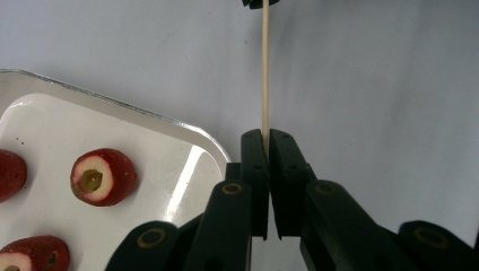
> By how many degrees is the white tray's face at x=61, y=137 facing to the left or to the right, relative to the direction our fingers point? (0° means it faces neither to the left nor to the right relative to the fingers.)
Left by 2 degrees
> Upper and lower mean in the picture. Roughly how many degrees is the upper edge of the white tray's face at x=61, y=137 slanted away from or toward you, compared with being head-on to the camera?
Away by 4 degrees
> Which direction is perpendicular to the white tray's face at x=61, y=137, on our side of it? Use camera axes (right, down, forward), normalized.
(-0.03, -0.06, -1.00)
